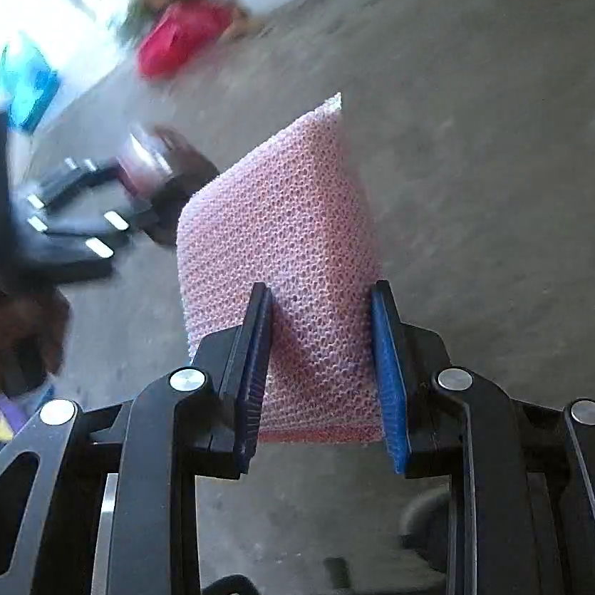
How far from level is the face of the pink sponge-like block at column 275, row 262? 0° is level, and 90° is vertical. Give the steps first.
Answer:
Normal (right, down, forward): (-0.60, -0.07, -0.80)
Up: (-0.49, -0.29, -0.82)
Result: 14°
